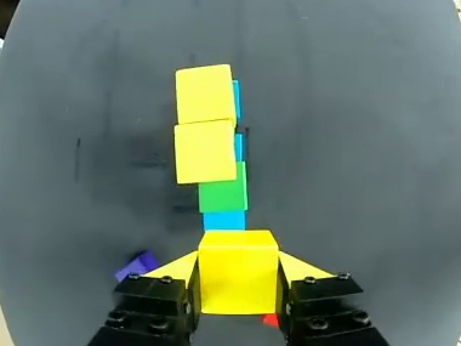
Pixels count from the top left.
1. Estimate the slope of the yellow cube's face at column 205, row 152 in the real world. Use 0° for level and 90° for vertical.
0 degrees
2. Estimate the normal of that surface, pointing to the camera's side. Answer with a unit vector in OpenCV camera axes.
x=-0.03, y=-0.02, z=-1.00
